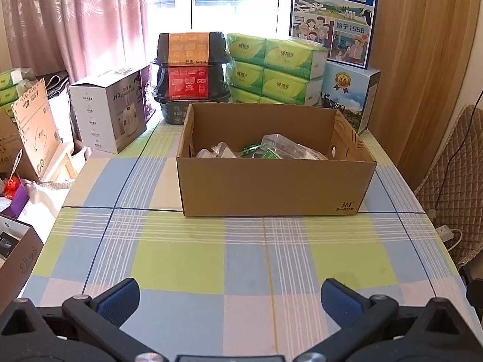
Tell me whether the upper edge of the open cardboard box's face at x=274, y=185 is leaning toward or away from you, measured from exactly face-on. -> Toward me.
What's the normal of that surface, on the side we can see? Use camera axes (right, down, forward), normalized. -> x=0.06, y=0.64, z=-0.77
